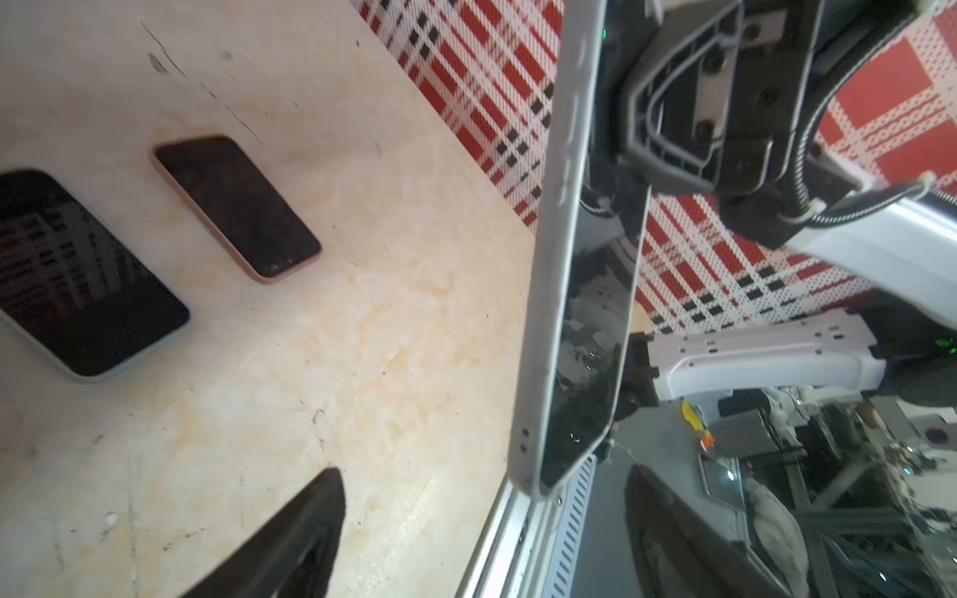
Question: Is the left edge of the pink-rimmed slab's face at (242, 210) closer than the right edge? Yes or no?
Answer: yes

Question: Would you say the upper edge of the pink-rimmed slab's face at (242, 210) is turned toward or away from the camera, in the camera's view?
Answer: away from the camera

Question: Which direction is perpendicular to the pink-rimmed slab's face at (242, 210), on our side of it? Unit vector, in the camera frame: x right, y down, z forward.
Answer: [0.60, -0.42, -0.68]

